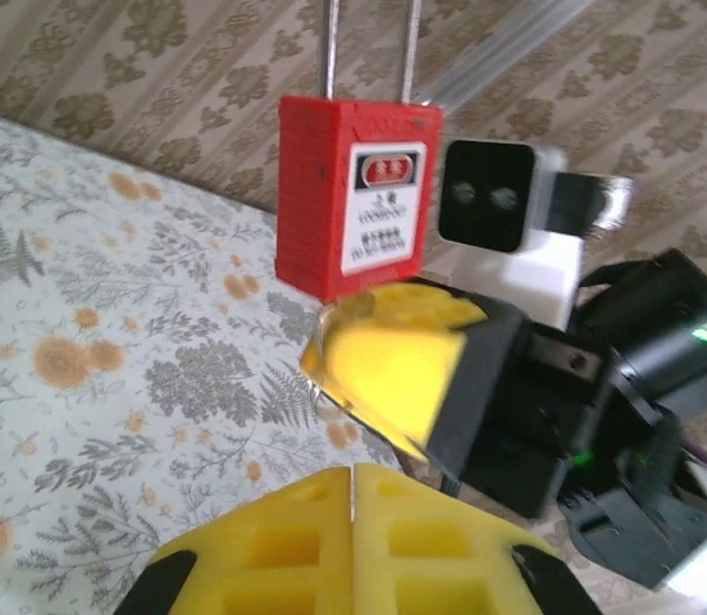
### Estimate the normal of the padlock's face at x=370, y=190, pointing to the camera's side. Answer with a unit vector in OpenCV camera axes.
x=0.67, y=0.38, z=-0.64

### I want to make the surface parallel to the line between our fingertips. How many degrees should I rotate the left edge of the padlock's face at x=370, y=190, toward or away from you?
Turn it away from me by 42°.

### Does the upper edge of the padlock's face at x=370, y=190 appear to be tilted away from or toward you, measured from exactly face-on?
Toward me.

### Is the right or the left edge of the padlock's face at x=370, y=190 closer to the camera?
The left edge.

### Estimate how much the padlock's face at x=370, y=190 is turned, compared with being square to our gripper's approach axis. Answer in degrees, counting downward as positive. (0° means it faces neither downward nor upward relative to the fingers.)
5

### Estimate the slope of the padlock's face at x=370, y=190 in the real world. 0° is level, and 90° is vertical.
55°.

